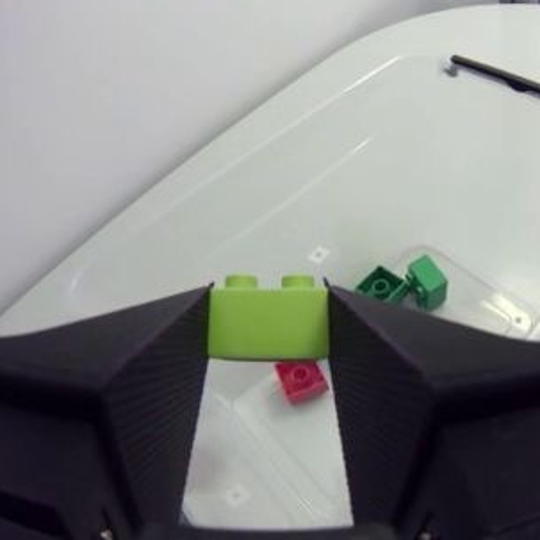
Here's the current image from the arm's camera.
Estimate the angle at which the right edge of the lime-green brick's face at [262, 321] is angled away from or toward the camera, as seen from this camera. 0 degrees
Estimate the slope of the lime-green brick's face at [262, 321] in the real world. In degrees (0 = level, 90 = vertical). 38 degrees
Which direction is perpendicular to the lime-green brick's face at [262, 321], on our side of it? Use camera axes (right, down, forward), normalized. (0.02, -0.03, -1.00)
